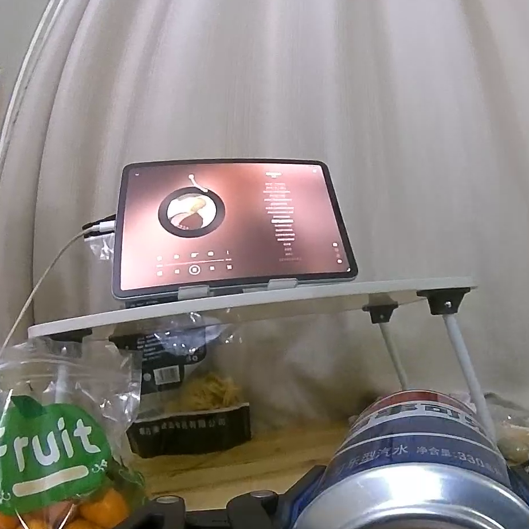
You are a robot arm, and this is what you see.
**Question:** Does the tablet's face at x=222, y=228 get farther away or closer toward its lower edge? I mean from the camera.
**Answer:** Closer.

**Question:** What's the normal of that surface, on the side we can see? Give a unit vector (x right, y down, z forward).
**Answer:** x=0.17, y=-0.58, z=-0.80

